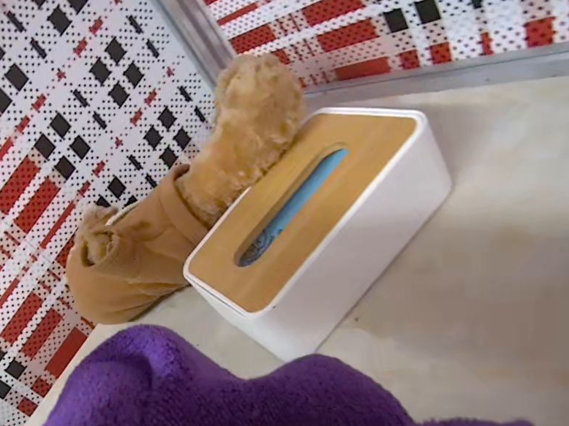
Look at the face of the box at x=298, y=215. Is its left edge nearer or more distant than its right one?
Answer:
More distant
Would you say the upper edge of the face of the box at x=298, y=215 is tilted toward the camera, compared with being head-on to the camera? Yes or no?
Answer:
No
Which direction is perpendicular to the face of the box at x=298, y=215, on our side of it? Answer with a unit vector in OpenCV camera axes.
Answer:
x=-0.49, y=-0.67, z=-0.55
